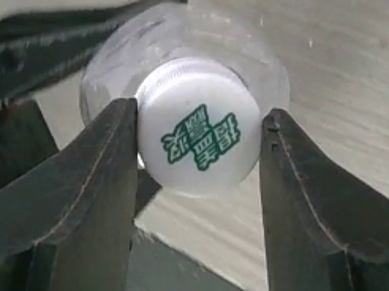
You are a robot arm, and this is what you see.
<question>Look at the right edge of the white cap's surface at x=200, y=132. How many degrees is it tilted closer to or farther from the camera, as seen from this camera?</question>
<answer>Farther from the camera by 6°</answer>
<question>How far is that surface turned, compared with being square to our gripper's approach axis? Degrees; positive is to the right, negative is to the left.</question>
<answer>9</answer>
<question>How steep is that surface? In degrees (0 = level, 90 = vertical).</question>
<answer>38°</answer>
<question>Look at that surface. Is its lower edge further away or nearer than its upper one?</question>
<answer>Further away</answer>
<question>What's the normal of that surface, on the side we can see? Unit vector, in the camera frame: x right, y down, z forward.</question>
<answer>(0.10, 0.34, -0.94)</answer>
